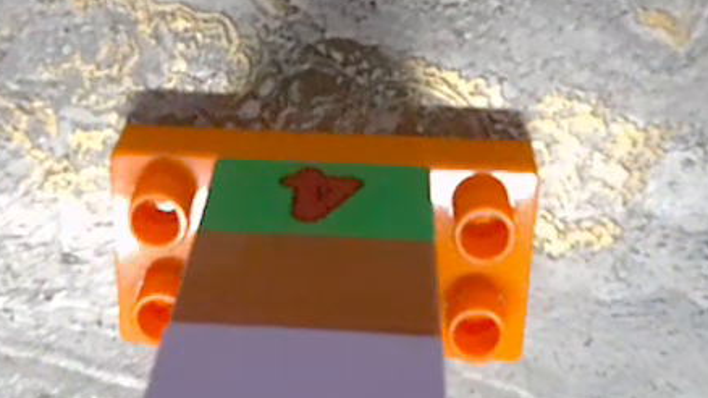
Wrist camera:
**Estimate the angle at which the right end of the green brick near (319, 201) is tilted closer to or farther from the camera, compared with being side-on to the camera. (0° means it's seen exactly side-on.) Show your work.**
Ends: right (434, 207); left (202, 194)
Axis, left to right (right, down, forward): x=1.00, y=0.05, z=-0.05
Result: Closer to the camera by 5°.

